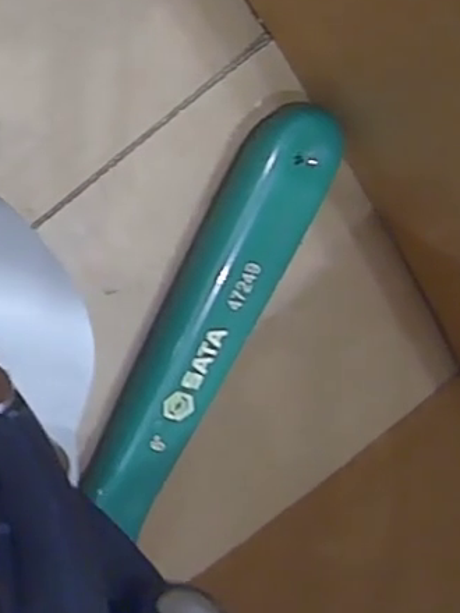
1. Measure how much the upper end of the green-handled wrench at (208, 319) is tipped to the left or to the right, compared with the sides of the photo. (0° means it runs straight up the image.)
Right by 28 deg
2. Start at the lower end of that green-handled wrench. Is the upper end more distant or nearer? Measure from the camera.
Nearer
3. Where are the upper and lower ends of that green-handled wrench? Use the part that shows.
(316, 106) and (101, 516)
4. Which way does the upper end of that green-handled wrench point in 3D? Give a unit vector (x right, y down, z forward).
[0.44, -0.89, -0.10]
